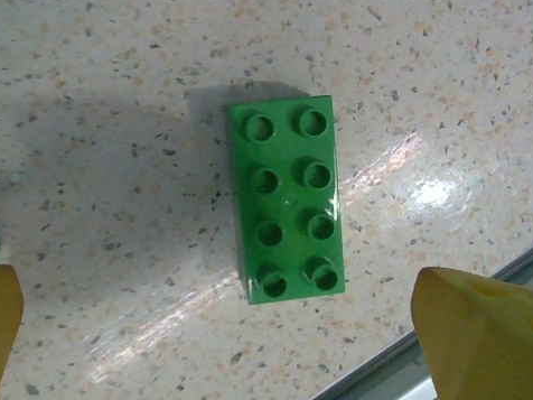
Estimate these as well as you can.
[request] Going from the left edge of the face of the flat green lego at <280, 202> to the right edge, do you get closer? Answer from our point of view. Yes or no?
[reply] no
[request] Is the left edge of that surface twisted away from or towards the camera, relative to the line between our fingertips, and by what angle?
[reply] towards by 5°
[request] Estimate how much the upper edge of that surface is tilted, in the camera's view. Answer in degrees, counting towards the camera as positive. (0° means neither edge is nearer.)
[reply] 14
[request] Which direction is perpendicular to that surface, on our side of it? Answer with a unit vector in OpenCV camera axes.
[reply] (0.19, 0.24, -0.95)
